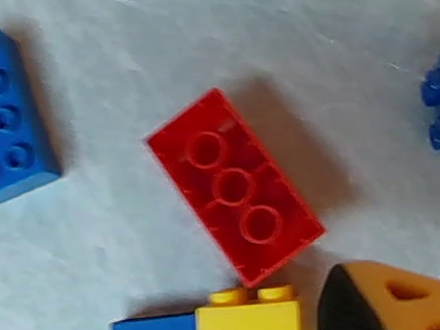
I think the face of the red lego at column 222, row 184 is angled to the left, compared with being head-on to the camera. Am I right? yes
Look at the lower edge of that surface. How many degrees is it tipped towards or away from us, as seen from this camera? 6° towards
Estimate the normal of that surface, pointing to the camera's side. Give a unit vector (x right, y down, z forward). (-0.16, -0.12, -0.98)
